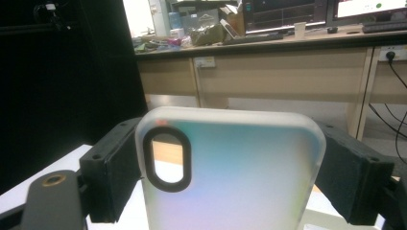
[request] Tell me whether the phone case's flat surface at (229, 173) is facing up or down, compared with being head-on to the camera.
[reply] Down.
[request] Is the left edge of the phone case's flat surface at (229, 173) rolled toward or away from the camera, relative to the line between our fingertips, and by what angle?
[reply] 4° away.
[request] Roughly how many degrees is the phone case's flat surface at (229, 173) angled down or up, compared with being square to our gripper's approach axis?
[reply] 3° down.
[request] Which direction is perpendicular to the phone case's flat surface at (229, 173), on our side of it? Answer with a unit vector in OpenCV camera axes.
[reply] [-0.07, 0.36, -0.93]
